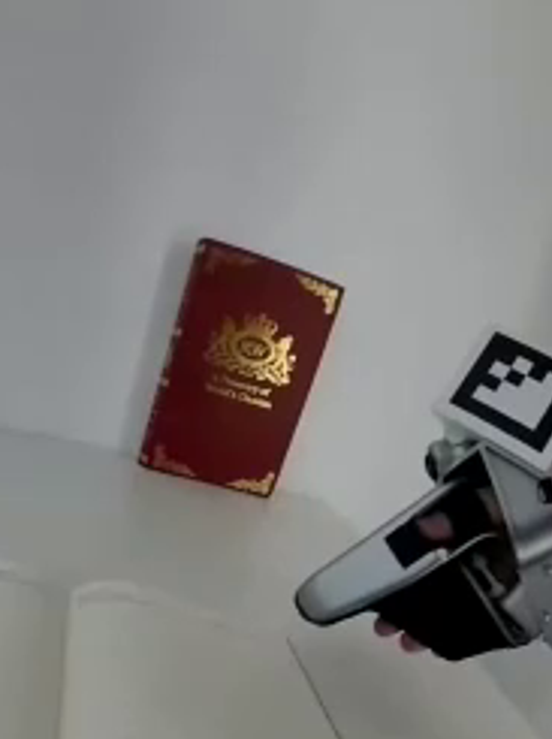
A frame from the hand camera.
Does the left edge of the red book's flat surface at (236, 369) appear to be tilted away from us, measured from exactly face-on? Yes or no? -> No.
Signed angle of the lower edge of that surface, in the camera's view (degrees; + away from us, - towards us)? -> 4
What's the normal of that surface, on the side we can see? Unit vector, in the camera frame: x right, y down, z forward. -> x=0.27, y=0.07, z=-0.96
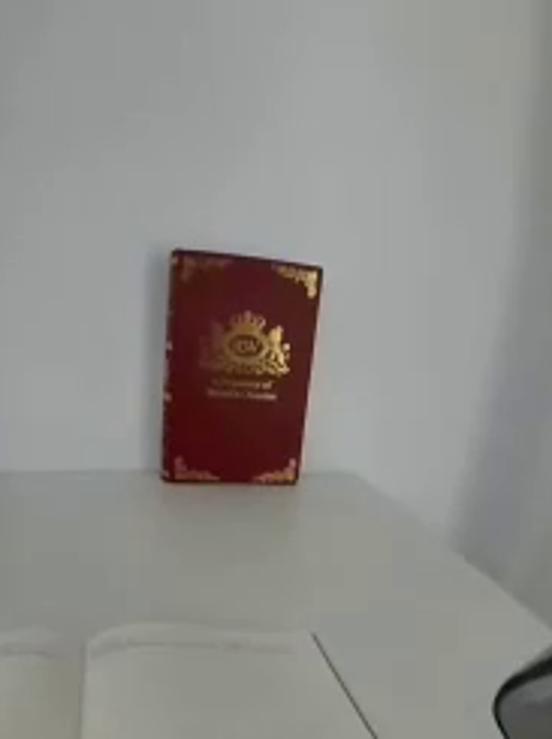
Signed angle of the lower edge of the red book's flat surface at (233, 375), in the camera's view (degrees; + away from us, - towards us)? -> 5
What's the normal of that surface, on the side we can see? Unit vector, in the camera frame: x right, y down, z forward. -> x=0.21, y=0.08, z=-0.97
